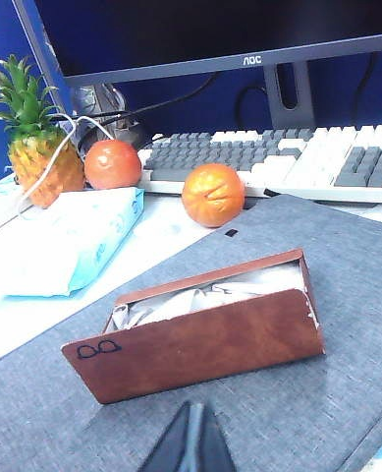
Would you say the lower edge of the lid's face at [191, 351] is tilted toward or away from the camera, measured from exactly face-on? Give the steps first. Normal (right, down, forward): (-0.10, 0.53, -0.84)
Result: away from the camera
